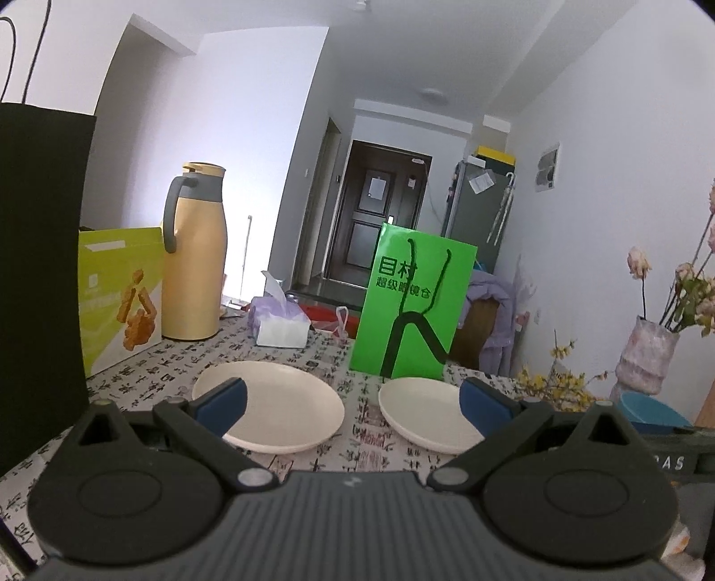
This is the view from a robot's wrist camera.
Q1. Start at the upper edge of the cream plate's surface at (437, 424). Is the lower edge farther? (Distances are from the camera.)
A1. no

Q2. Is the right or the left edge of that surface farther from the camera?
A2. right

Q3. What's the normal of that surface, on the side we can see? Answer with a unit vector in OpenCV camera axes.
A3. x=0.23, y=-0.95, z=-0.21

